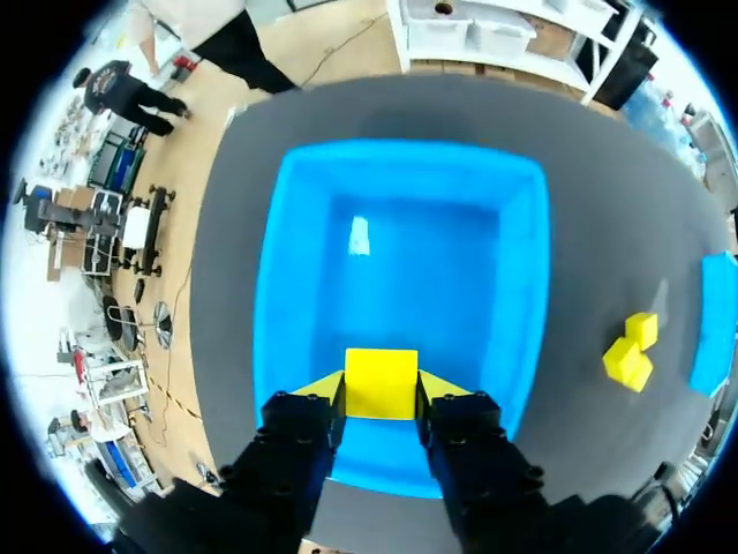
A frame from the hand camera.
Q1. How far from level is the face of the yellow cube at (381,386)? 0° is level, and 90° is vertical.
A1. 14°

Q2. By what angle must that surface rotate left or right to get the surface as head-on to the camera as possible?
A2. Turn it 2° right

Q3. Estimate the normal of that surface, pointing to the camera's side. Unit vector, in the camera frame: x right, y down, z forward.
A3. x=-0.08, y=-0.26, z=-0.96

